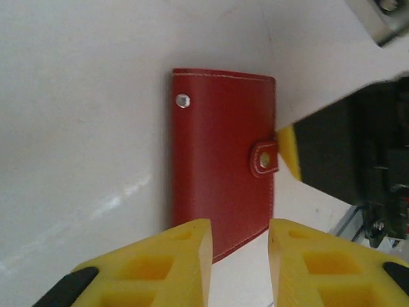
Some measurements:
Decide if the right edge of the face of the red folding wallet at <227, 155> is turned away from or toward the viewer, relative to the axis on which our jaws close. away from the viewer
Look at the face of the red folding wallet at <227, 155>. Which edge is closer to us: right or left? the left edge
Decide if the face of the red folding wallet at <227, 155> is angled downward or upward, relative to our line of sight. downward
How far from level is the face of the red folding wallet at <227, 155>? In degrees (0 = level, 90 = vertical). 1°
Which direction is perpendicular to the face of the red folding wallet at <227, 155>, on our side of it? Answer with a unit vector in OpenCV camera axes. x=0.61, y=0.16, z=-0.78
